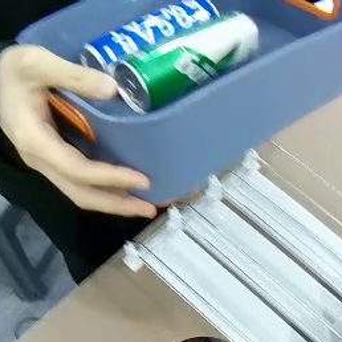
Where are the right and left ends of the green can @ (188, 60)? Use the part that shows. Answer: (257, 28) and (121, 96)
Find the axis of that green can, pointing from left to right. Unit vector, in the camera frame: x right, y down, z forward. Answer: (0.77, -0.52, 0.37)
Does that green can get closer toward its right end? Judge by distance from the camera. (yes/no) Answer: No.
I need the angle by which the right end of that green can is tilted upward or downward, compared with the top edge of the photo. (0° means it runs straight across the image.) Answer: Upward by 27 degrees.
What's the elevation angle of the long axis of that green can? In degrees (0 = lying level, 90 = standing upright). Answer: 0 degrees.
